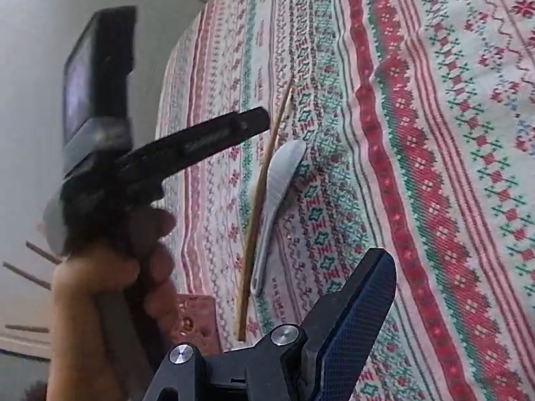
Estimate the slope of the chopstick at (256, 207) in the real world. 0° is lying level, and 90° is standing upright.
2°
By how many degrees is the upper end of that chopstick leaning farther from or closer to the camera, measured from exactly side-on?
closer by 3°
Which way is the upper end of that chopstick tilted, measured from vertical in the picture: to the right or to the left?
right
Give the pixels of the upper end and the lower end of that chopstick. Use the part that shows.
(291, 76) and (240, 341)
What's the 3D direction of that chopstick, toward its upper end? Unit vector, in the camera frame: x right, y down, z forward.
[0.23, -0.97, -0.03]
